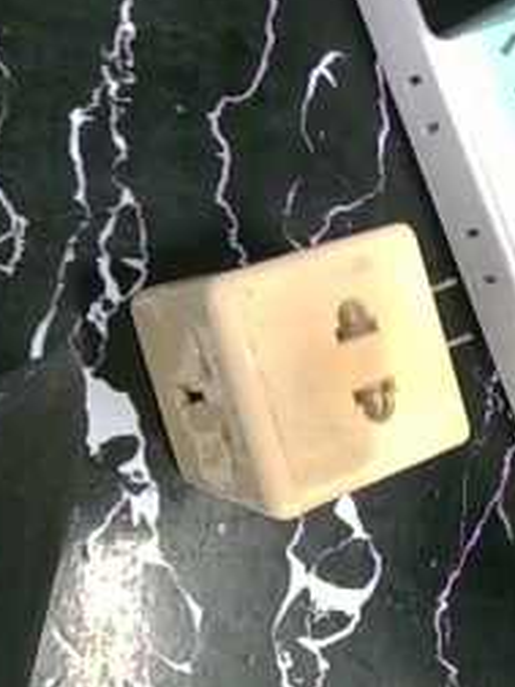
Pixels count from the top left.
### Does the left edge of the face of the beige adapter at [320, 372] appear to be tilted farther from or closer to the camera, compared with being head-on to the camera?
Closer.

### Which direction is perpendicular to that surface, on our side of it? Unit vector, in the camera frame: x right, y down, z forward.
[0.33, -0.01, -0.94]

